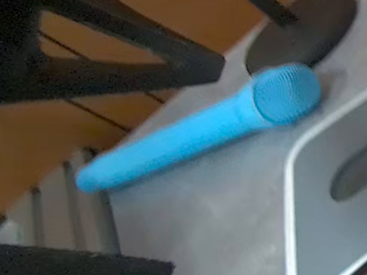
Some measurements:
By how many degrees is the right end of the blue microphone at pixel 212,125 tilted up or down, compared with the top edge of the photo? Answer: 25° up
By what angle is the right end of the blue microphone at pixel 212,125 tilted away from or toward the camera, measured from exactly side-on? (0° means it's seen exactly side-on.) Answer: 49° toward the camera
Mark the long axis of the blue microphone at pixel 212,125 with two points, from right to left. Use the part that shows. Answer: 316,77 and 78,187
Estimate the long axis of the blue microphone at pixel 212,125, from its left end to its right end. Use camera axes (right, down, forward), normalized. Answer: [0.58, -0.28, -0.76]
